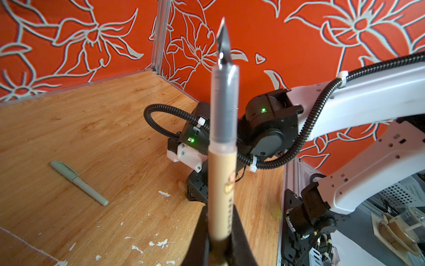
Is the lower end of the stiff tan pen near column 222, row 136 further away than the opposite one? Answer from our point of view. Yep
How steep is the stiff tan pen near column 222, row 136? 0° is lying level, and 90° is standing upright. 55°
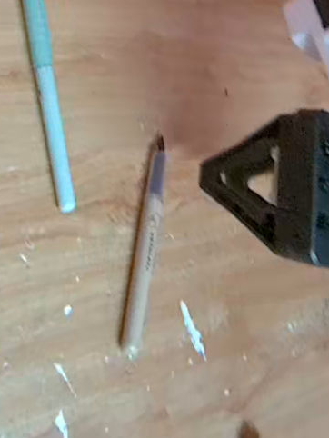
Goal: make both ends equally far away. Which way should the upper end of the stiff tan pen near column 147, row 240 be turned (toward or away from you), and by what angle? Turn it 17° toward me
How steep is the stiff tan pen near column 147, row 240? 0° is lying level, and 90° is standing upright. 2°
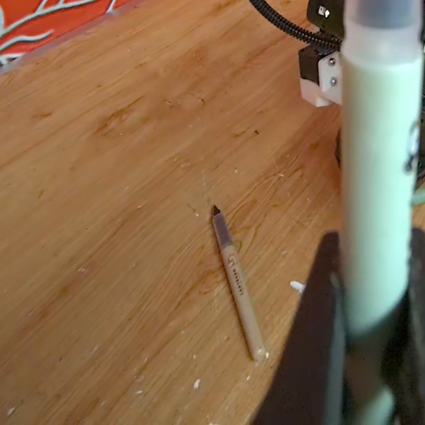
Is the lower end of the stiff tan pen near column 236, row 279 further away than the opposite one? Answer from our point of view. Nope
